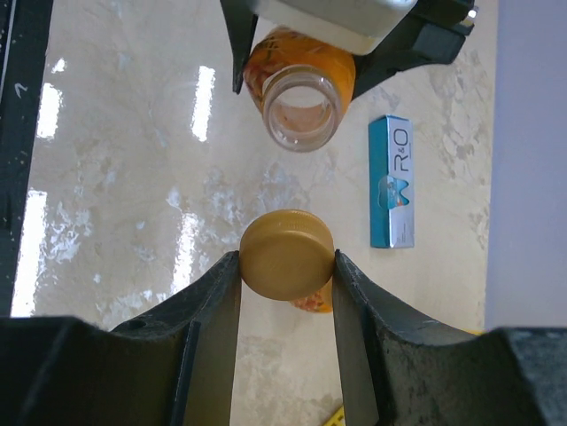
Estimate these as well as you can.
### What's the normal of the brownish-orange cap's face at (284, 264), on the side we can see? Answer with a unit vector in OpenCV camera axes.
[0.00, 0.44, -0.90]

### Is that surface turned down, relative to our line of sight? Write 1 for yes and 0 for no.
1

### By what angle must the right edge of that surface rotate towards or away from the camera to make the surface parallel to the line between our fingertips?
turn it 1 deg towards the camera

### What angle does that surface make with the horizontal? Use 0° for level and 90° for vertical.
37 deg

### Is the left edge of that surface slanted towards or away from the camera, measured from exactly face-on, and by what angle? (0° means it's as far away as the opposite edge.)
0 deg

